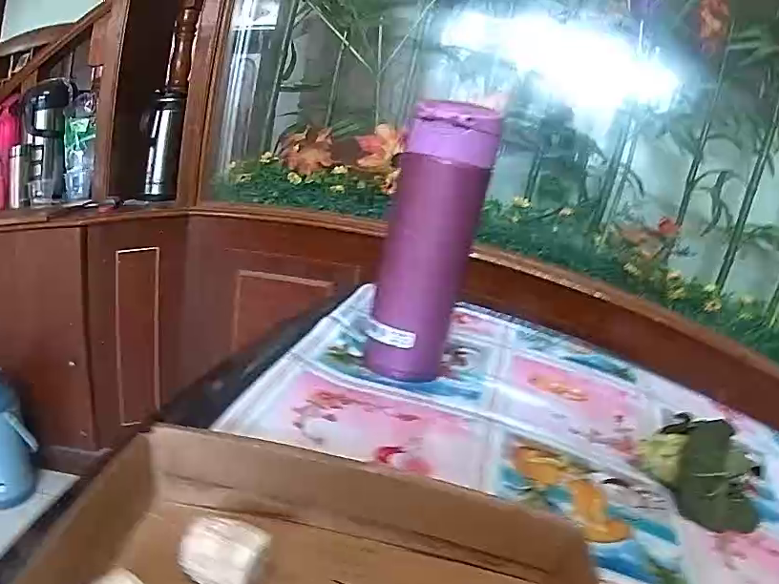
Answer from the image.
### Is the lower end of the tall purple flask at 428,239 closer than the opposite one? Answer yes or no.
no

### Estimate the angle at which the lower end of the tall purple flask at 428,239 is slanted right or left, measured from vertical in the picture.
left by 11°

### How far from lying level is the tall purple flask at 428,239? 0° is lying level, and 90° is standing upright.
87°

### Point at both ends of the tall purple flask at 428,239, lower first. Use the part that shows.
401,382 and 455,100

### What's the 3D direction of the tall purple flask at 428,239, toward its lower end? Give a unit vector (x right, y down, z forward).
x=-0.15, y=0.96, z=0.23

